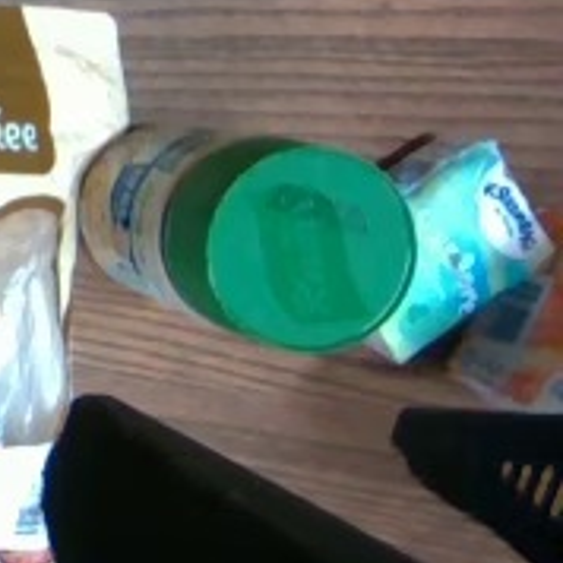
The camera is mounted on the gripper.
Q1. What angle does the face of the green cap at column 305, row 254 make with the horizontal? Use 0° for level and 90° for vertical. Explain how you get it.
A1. Normal (right, down, forward): [0.56, 0.18, -0.81]
Up: [0.56, 0.19, -0.81]
Result: 0°.

